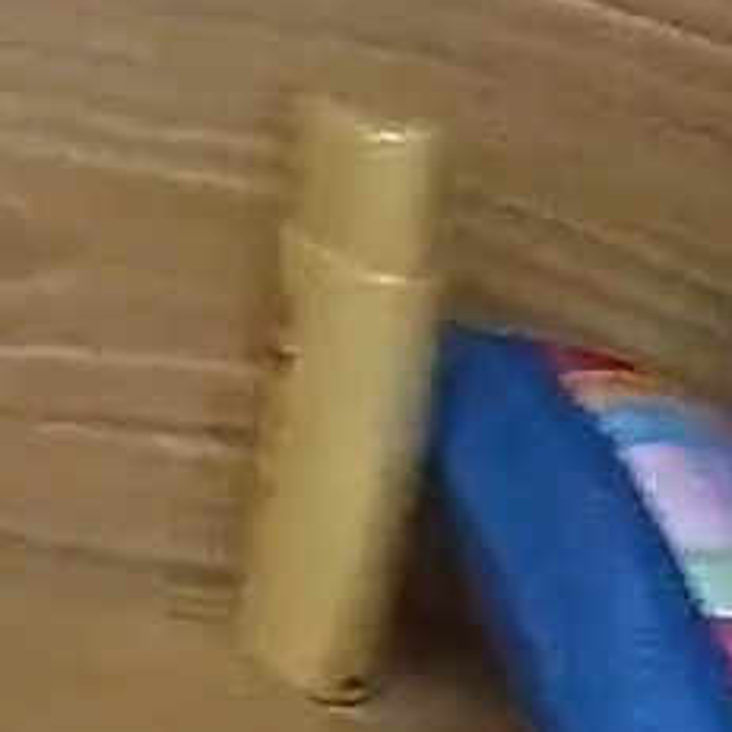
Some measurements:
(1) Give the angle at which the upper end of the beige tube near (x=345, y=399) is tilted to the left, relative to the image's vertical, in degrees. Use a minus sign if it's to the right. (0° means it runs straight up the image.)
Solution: -8
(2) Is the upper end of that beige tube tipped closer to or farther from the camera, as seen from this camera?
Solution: Closer to the camera.
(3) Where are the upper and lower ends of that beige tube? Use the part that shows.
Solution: (x=377, y=108) and (x=298, y=692)
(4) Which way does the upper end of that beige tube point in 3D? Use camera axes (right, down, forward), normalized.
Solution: [0.19, -0.94, -0.28]
